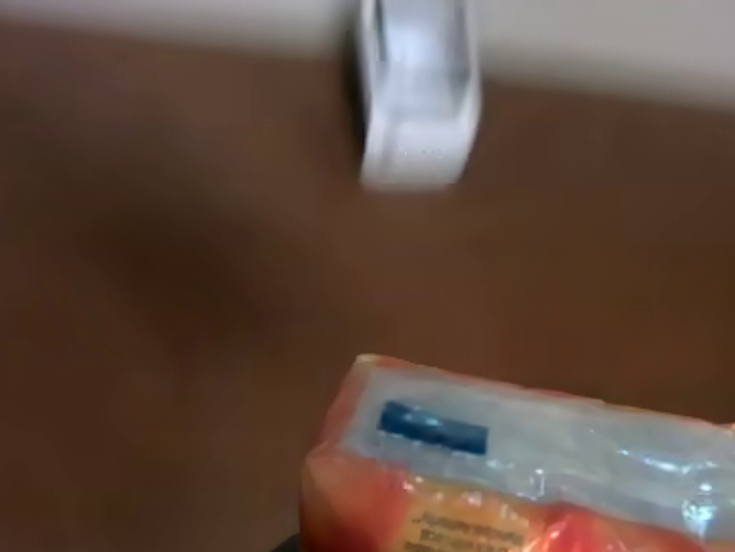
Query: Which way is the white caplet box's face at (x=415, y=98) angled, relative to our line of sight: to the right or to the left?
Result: Right.
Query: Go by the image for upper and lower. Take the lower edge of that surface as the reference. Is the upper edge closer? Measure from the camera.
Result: No.
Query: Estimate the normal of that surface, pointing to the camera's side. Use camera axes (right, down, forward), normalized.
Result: x=0.29, y=-0.21, z=-0.93
